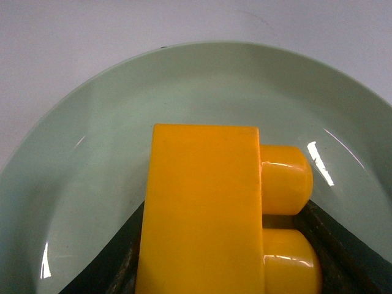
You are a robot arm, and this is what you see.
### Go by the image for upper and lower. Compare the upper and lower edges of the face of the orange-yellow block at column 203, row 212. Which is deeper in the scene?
The upper edge.

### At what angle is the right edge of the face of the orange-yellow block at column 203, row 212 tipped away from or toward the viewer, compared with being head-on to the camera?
Away from the viewer by 2°.

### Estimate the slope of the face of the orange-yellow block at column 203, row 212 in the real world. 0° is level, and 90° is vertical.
2°.

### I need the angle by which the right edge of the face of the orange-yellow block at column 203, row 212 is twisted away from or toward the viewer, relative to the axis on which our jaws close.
Away from the viewer by 3°.

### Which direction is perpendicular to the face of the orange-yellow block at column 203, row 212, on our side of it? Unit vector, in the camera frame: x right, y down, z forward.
[0.01, -0.40, -0.92]

